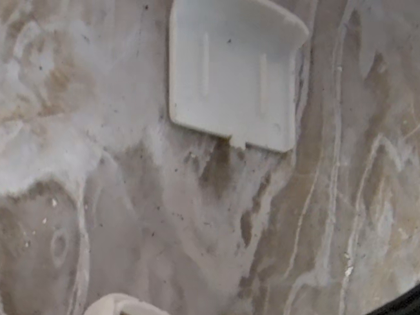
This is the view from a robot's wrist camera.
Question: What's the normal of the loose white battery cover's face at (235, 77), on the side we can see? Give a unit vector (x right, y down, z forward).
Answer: x=0.66, y=-0.39, z=-0.65

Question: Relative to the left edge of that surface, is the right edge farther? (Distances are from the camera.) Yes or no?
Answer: yes

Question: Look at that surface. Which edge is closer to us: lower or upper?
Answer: lower

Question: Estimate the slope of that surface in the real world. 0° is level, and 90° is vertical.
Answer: 1°

